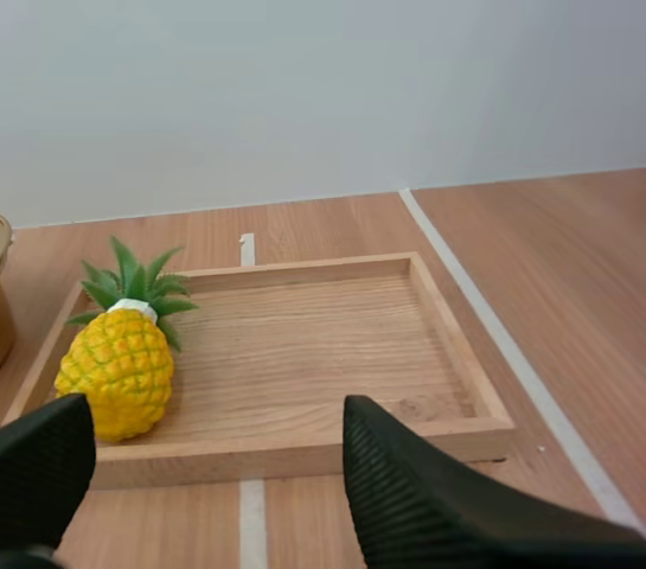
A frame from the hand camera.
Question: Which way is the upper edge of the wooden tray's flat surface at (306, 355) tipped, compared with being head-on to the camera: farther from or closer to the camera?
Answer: farther

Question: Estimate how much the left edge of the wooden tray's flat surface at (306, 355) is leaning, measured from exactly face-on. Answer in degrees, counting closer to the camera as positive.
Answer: -3

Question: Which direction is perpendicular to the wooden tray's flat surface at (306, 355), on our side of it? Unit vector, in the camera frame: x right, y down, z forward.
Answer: (-0.03, -0.80, -0.60)

